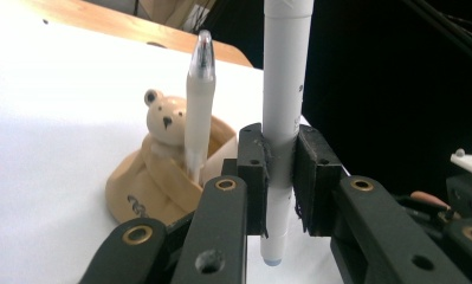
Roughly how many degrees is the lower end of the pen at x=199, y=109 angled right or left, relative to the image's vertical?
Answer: Left by 3°.
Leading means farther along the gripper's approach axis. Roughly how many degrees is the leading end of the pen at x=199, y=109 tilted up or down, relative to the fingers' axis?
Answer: Down by 62°.
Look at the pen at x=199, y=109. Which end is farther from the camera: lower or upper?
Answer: Lower.
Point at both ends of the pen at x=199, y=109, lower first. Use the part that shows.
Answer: x=195, y=183 and x=203, y=29
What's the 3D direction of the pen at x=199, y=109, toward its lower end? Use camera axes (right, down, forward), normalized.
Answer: x=-0.14, y=0.69, z=0.71
